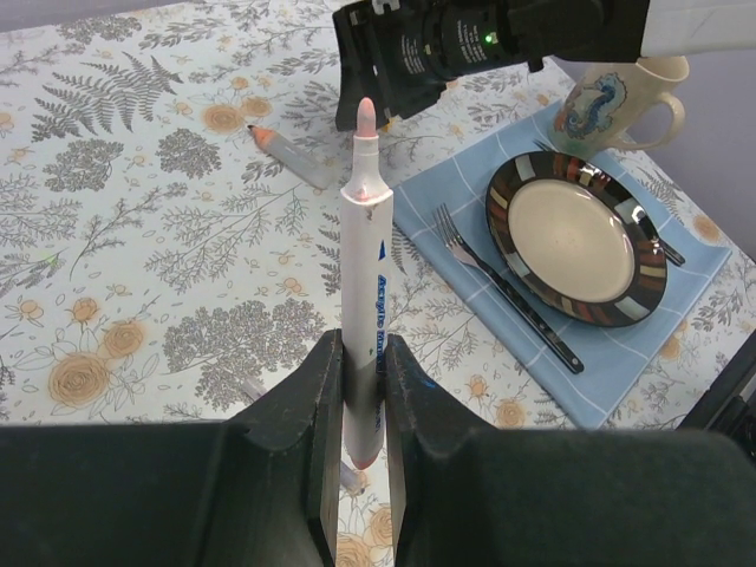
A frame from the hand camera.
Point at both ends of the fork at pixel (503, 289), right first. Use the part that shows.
(583, 369) and (429, 216)
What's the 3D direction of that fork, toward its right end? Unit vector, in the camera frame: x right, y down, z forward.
x=0.67, y=0.72, z=-0.20
